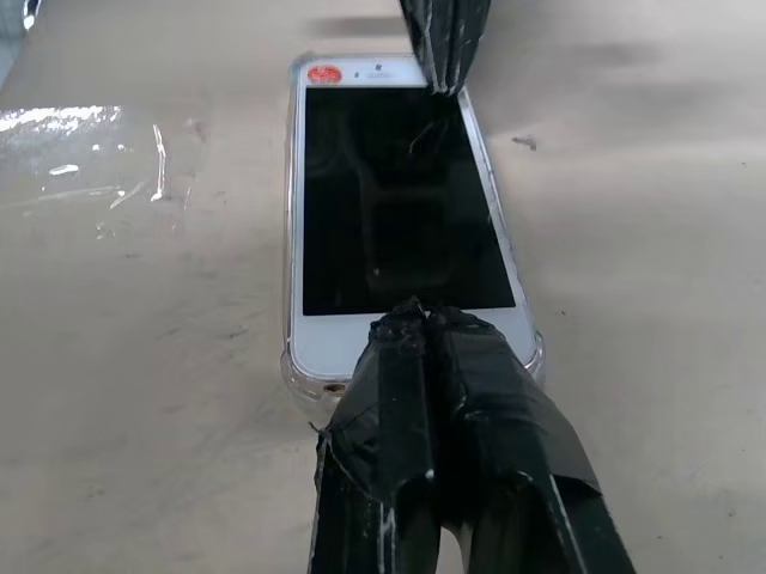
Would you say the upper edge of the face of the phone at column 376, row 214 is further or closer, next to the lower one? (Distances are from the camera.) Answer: further
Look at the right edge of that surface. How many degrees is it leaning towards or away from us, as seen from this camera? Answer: 4 degrees away from us
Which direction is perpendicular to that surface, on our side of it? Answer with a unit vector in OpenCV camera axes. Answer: x=0.06, y=-0.52, z=-0.85
